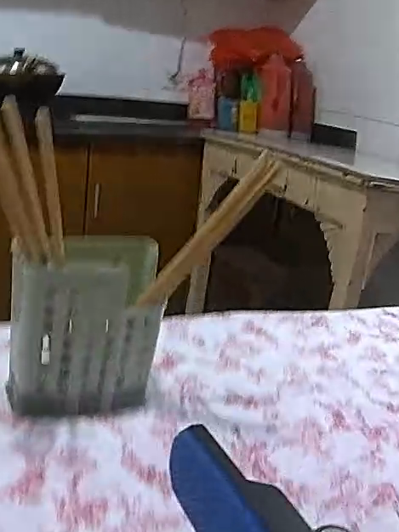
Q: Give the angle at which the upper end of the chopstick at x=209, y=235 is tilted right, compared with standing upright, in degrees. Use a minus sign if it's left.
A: 31
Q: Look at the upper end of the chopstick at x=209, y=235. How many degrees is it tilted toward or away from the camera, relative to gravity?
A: 7° toward the camera
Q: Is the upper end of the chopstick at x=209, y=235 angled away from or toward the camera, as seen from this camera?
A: toward the camera
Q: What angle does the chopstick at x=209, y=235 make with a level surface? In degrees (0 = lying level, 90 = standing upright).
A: 58°
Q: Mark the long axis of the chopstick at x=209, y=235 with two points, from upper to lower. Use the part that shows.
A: x=276, y=158 and x=140, y=309
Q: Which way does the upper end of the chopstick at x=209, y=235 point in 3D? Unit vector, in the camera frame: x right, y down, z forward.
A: [0.65, -0.67, -0.36]
